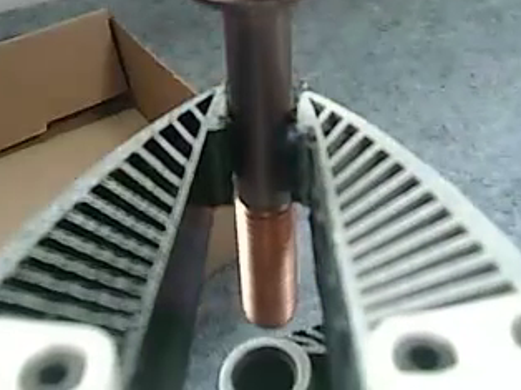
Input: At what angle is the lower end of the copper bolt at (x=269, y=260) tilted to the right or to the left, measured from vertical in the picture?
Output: to the right by 2 deg
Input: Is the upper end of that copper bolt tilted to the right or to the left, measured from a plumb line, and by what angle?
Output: to the left by 3 deg
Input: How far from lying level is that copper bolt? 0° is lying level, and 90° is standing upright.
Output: 84 deg
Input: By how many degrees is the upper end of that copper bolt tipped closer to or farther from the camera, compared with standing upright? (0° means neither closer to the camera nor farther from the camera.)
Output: farther from the camera by 5 deg
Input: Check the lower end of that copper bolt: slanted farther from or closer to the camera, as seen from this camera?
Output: farther from the camera
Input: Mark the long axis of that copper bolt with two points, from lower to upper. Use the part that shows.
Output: (x=271, y=327) and (x=267, y=198)
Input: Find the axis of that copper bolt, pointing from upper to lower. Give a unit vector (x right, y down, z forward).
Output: x=0.04, y=0.78, z=0.63
